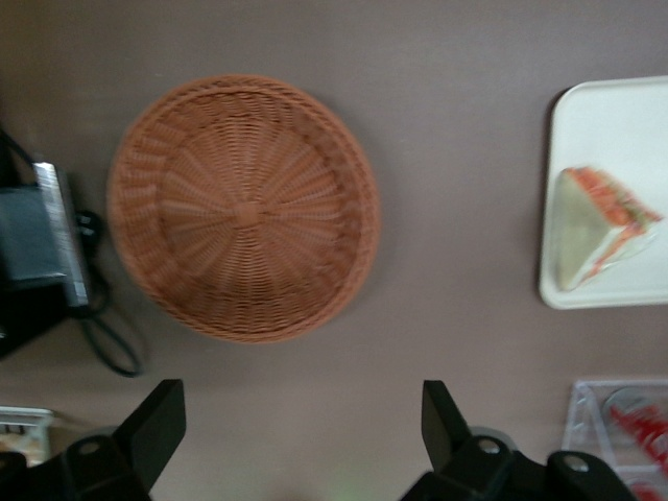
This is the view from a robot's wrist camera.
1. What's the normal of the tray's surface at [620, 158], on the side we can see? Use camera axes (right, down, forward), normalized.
x=0.00, y=0.26, z=-0.97
